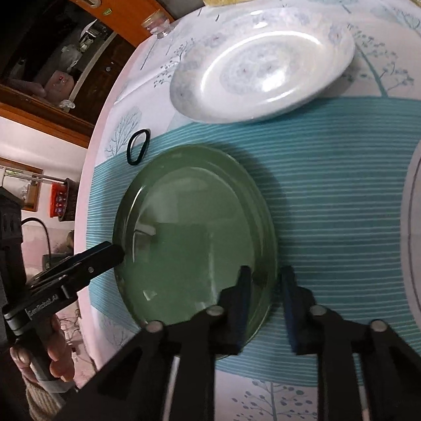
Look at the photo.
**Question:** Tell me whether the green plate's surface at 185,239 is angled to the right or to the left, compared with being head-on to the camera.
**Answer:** Left.

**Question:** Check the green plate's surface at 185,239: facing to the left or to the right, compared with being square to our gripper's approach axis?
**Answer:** Left.

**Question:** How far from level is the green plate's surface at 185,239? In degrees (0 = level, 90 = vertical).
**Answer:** 2°.

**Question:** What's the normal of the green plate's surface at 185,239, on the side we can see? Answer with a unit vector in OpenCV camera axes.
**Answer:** (-0.53, -0.11, -0.84)

